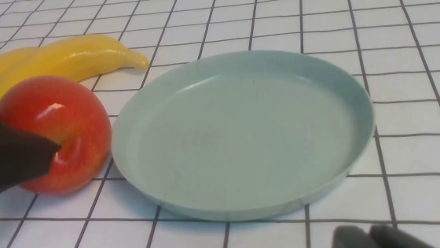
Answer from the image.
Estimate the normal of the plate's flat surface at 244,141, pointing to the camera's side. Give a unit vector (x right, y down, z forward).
[-0.14, -0.78, -0.60]
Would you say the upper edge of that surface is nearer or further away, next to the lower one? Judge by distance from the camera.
further away
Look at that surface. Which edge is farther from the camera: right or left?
the left edge
